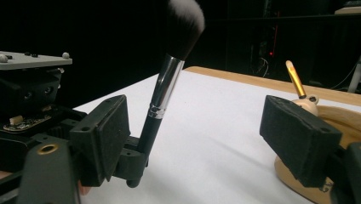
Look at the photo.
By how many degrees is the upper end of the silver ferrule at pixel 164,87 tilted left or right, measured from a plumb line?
right by 29 degrees
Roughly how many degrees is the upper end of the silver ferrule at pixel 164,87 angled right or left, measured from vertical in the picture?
right by 19 degrees
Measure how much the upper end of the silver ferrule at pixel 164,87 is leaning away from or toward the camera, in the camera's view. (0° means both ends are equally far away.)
toward by 16 degrees
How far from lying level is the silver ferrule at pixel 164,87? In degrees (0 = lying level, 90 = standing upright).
61 degrees
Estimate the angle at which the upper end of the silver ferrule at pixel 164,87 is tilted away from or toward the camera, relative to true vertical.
away by 6 degrees
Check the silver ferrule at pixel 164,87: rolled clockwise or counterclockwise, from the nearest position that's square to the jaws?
clockwise
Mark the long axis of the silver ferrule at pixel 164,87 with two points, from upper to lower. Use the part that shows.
175,57 and 154,117
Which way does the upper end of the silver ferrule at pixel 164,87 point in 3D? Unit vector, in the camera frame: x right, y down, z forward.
[0.34, -0.89, -0.31]
